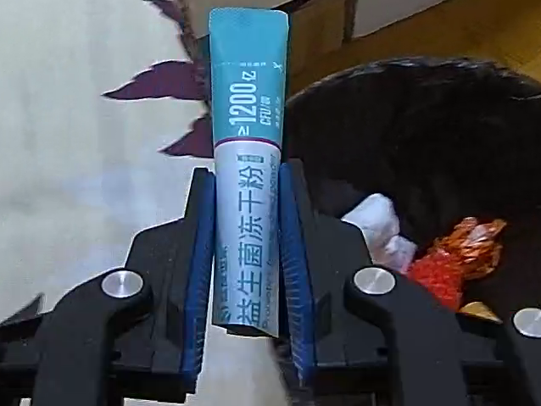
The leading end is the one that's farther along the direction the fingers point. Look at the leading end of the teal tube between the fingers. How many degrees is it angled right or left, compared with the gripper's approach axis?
1 deg right

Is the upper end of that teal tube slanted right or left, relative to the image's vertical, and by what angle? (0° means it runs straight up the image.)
1 deg right

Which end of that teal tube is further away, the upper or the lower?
the upper end

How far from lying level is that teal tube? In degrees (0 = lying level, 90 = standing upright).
10 deg

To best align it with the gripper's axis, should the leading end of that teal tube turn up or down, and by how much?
turn it 37 deg down

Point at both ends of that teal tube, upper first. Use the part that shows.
(249,8) and (246,337)

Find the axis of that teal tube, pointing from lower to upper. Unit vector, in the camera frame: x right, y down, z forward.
[-0.01, -0.93, 0.38]

